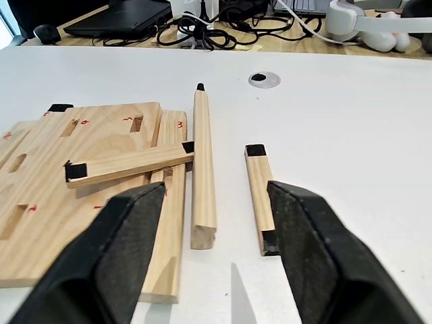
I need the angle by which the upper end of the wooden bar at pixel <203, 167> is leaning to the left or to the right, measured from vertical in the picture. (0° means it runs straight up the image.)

left by 2 deg

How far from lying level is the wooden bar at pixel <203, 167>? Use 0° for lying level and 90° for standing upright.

1 deg

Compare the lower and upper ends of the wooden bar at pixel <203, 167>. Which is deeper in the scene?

upper

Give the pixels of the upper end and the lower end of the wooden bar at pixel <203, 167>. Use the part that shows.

<200, 84> and <205, 248>

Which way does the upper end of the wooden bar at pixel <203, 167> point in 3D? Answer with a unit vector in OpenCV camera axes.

[-0.06, -0.72, 0.69]

